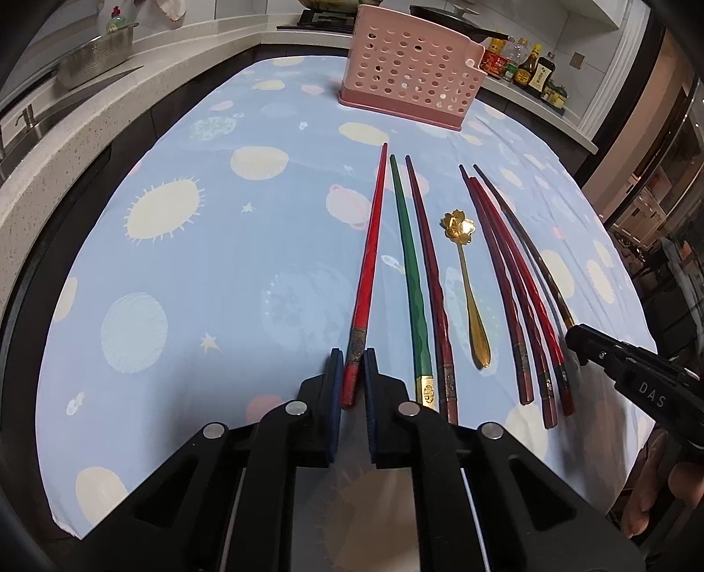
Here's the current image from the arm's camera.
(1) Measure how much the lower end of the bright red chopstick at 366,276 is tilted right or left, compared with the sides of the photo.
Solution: Left by 8°.
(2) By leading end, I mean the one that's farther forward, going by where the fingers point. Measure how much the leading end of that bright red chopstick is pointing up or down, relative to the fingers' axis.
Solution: Up by 41°.
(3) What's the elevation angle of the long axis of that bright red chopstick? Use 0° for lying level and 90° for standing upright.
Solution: 1°.
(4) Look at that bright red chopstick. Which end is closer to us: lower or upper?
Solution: Lower.
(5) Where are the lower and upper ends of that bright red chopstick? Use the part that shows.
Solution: 346,408 and 385,143
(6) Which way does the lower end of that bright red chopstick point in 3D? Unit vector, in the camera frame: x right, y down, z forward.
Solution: [-0.15, 0.82, -0.55]
